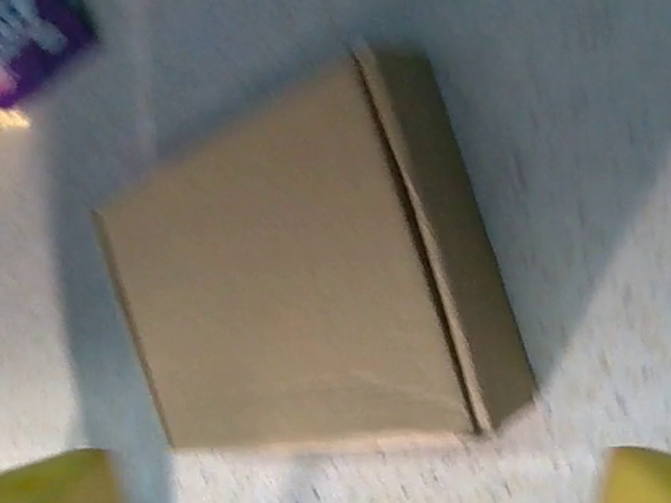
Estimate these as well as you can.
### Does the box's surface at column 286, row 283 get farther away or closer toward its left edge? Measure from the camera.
farther away

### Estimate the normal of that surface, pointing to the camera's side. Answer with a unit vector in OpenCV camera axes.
(-0.63, 0.22, -0.74)

